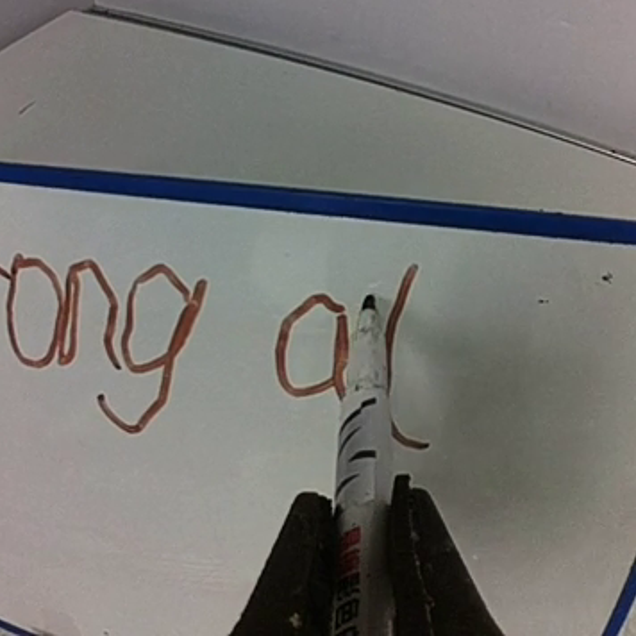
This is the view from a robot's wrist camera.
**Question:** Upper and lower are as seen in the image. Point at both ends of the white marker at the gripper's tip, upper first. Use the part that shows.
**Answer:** x=368, y=295 and x=358, y=635

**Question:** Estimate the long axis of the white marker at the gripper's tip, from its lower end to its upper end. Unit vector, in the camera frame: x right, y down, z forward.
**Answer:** [0.08, -0.54, 0.84]

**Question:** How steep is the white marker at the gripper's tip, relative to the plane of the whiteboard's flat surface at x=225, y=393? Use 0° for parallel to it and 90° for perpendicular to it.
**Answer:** 78°.

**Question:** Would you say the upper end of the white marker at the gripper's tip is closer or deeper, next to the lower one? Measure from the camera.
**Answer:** Deeper.

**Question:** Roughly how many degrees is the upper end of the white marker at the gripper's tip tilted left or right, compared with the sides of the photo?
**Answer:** Right by 2°.

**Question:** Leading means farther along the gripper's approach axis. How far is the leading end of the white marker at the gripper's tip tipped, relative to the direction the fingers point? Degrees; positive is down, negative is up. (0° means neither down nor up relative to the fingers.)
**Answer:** 4

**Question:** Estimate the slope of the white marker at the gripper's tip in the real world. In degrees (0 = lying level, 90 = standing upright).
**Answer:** 19°.

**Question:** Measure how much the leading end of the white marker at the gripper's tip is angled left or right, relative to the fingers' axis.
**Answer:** Right by 2°.

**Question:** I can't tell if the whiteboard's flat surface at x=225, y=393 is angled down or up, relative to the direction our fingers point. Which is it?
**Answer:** Up.

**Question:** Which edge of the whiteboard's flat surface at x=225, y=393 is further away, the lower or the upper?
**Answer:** Lower.

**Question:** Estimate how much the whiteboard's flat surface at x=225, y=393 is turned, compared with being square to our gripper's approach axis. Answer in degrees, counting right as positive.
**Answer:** -6

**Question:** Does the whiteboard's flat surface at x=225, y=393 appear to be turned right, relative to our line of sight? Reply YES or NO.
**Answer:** NO

